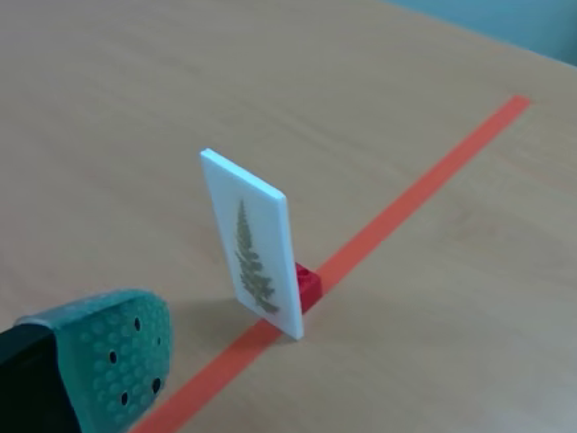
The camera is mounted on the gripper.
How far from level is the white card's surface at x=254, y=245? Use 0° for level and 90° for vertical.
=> 85°
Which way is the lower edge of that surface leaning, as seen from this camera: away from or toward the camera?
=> away
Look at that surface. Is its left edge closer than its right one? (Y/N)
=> N
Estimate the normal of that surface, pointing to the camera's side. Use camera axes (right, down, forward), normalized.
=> x=-0.71, y=0.49, z=-0.51
